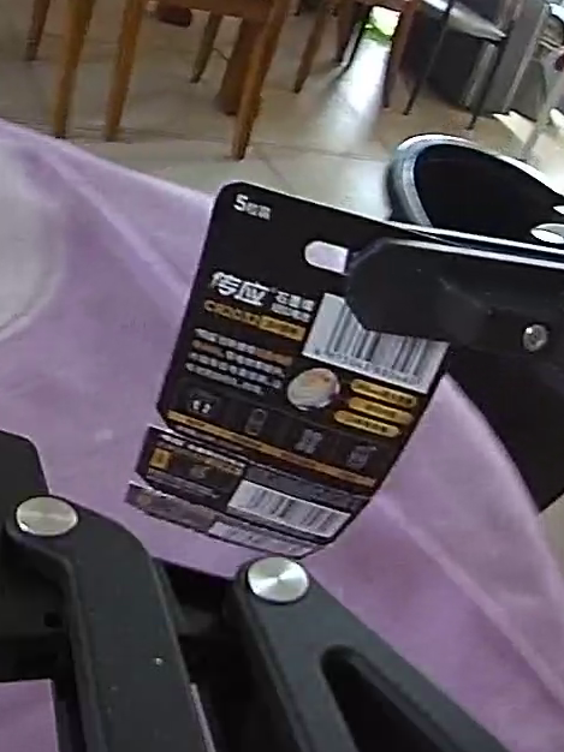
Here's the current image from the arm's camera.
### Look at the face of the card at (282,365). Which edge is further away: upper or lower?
the lower edge

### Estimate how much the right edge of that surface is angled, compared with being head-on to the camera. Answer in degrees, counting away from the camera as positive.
-7

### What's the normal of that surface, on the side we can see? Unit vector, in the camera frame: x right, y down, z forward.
x=-0.10, y=0.47, z=-0.88

